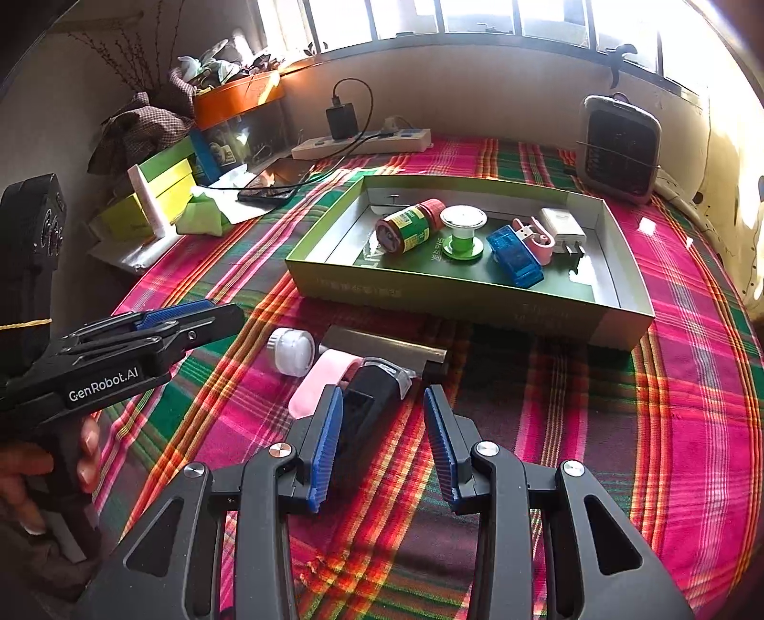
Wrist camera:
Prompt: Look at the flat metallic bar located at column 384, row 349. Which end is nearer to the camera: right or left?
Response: right

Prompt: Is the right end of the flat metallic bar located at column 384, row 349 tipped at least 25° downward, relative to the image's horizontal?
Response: no

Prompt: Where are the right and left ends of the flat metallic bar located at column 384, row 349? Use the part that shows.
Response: column 444, row 363 and column 323, row 334

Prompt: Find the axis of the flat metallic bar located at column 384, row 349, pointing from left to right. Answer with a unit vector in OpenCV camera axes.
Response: [0.91, 0.18, -0.37]

